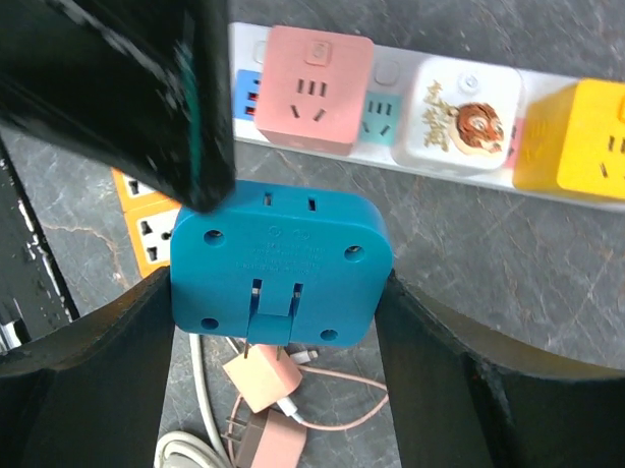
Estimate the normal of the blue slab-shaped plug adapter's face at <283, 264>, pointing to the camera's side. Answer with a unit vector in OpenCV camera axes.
x=0.06, y=0.59, z=-0.80
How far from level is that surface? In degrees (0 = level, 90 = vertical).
33 deg
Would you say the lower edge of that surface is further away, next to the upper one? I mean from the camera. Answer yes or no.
yes
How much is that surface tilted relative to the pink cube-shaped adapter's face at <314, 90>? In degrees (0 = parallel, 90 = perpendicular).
33 deg
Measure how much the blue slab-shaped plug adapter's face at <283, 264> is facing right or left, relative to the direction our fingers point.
0 deg
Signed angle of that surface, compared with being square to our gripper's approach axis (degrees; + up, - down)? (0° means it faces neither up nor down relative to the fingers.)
16
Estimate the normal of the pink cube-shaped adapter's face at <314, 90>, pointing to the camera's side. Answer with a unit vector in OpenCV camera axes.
x=-0.04, y=0.08, z=-1.00
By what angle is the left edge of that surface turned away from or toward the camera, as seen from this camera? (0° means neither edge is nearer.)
away by 2 deg
